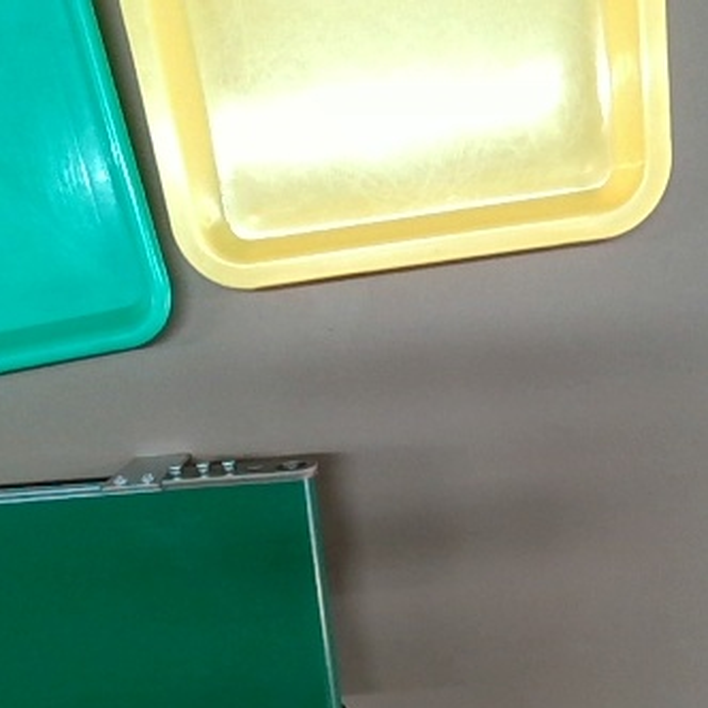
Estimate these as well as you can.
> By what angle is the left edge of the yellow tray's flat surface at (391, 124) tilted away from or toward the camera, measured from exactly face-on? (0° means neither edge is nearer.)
Away from the camera by 2°
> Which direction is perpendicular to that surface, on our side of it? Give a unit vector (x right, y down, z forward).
(-0.08, 0.14, -0.99)
